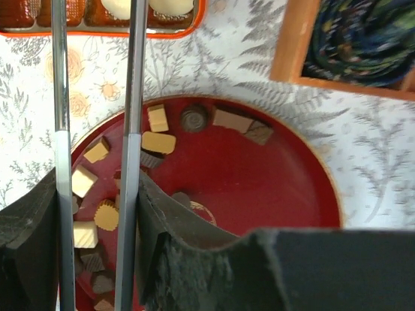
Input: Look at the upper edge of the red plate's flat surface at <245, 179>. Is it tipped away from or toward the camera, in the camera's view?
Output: toward
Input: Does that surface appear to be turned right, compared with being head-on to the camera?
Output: yep
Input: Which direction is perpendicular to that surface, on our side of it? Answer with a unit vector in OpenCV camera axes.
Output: [0.19, 0.30, -0.93]
